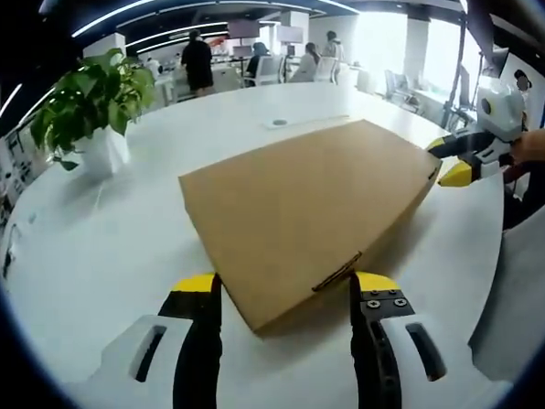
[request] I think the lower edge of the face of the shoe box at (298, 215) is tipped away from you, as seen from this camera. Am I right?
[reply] No.
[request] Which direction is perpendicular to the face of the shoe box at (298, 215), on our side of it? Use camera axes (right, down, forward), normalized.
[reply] [-0.02, -0.69, -0.72]
